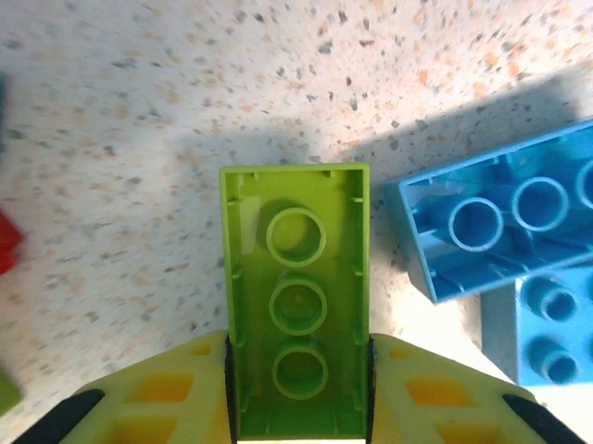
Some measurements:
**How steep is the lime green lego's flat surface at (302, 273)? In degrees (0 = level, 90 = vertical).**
1°.

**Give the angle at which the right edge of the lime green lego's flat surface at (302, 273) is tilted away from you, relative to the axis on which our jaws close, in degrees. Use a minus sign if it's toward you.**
0

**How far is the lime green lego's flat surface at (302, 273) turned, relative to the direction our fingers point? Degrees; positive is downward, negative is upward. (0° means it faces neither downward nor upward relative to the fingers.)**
-20

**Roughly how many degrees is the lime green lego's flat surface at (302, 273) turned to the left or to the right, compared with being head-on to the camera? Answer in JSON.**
{"direction": "left", "degrees": 1}

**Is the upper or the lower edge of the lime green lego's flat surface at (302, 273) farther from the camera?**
Lower.

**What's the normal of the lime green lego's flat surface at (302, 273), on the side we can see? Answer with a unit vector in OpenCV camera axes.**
x=-0.03, y=0.12, z=-0.99

